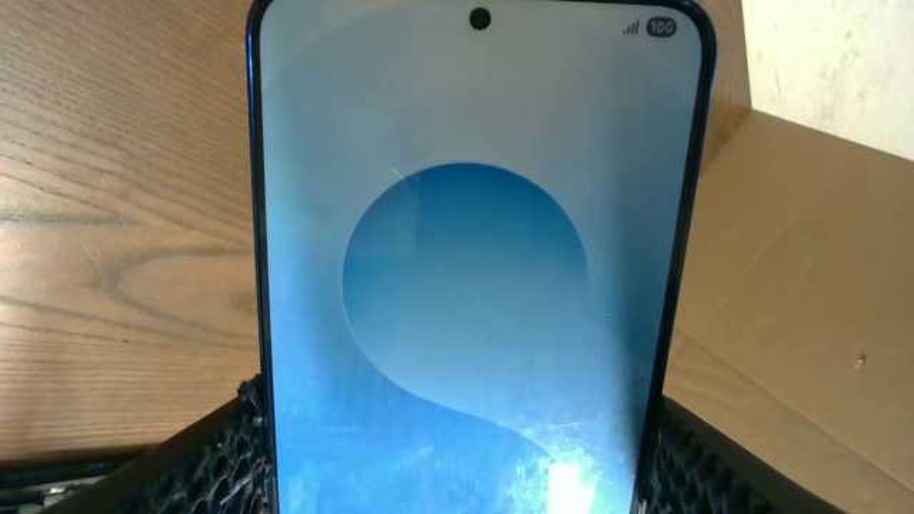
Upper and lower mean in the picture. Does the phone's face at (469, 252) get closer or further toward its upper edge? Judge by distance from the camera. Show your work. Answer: Normal (right, down, forward): [-0.03, 0.25, -0.97]
Result: Closer
